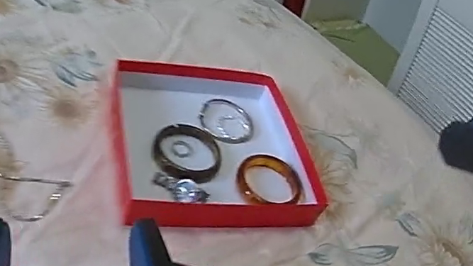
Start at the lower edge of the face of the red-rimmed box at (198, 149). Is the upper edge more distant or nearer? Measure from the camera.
more distant
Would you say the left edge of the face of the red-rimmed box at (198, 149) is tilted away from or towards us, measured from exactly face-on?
towards
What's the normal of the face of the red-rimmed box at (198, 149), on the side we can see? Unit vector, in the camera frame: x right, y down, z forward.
x=0.32, y=-0.71, z=-0.62
